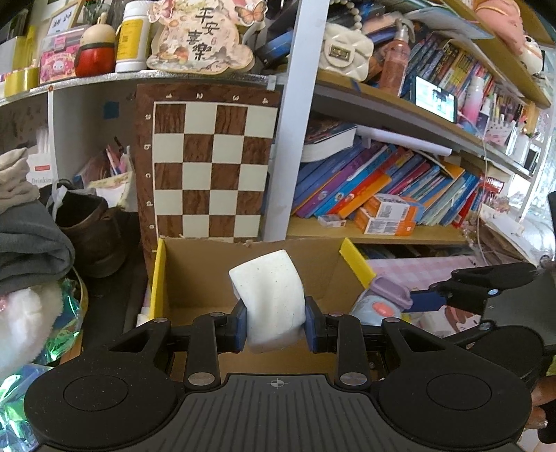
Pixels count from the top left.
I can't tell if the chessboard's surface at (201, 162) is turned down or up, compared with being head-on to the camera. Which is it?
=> down
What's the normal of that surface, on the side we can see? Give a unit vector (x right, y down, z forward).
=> [0.25, 0.51, -0.82]
